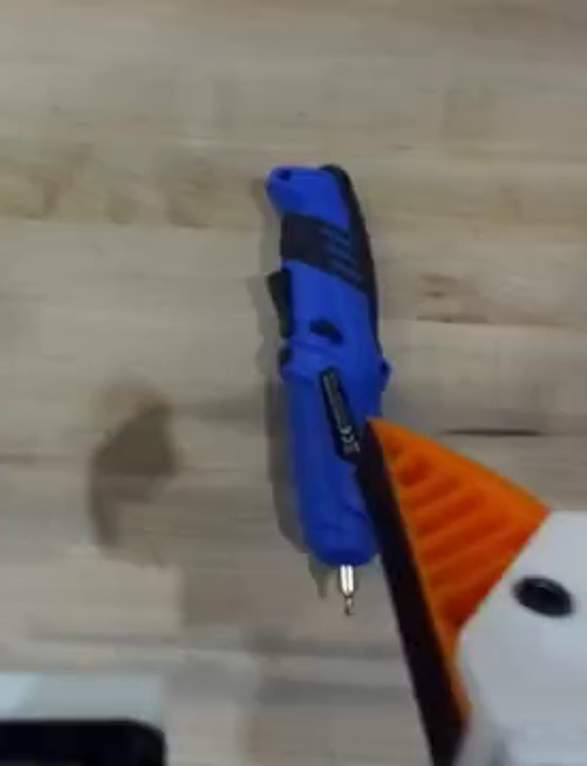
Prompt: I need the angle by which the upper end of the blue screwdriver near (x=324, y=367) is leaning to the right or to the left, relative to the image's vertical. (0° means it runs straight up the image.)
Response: 0 degrees

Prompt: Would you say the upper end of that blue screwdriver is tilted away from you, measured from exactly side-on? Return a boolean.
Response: true

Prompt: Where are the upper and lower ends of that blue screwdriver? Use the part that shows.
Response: (x=325, y=163) and (x=323, y=570)

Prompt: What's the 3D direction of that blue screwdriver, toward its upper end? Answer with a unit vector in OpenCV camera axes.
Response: x=0.01, y=-0.99, z=0.13

